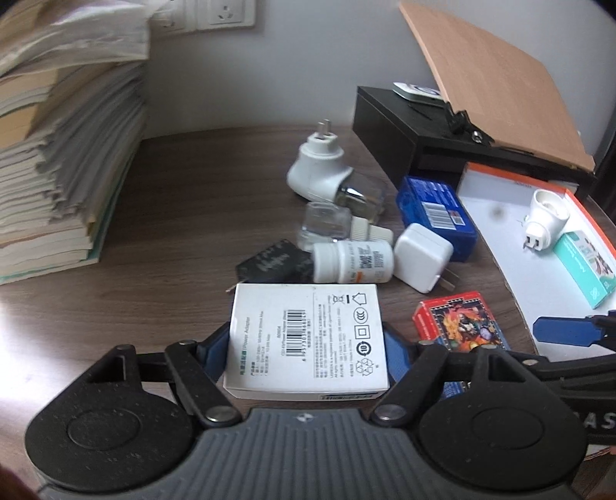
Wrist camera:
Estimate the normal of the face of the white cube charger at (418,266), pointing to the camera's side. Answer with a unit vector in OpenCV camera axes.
(-0.62, 0.49, -0.61)
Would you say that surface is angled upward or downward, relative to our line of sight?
Down
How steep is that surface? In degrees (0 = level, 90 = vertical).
86°
